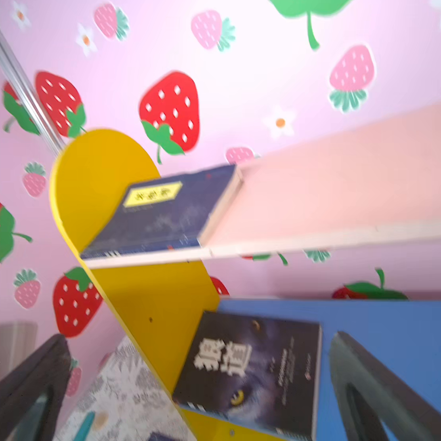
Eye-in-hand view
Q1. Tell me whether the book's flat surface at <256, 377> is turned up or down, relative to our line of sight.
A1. Up

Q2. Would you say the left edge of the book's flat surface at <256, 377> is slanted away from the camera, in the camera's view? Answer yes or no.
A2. Yes

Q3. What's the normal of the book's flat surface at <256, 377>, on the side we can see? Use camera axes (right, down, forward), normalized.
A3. x=-0.38, y=-0.81, z=-0.44

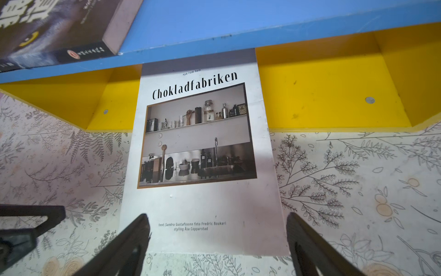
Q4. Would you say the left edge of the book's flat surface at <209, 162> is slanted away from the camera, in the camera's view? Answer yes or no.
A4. Yes

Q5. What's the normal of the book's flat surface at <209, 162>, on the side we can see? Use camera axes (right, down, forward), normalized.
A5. x=-0.26, y=-0.30, z=-0.92

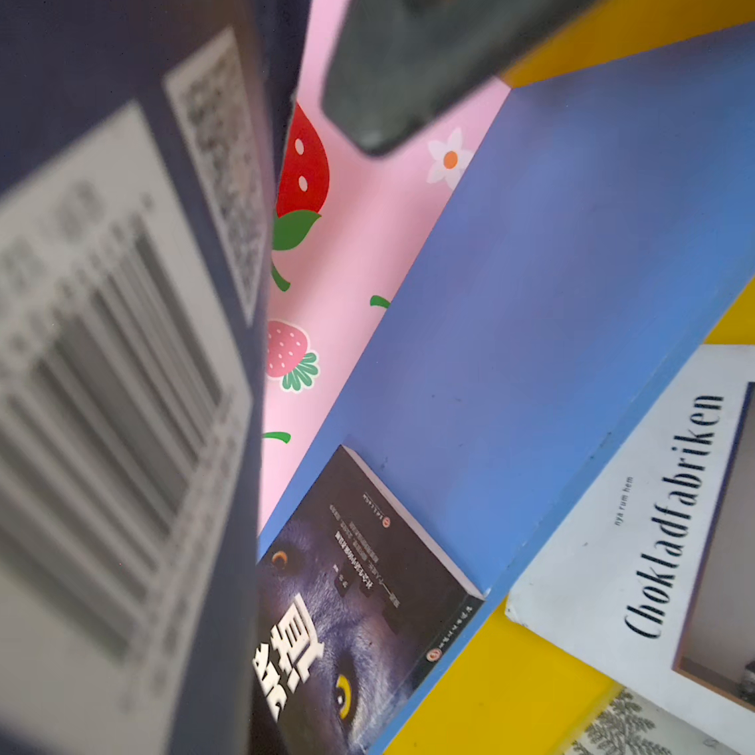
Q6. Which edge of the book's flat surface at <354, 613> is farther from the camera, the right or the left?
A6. The left edge

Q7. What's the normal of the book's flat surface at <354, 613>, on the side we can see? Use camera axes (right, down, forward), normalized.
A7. x=-0.70, y=-0.36, z=-0.61

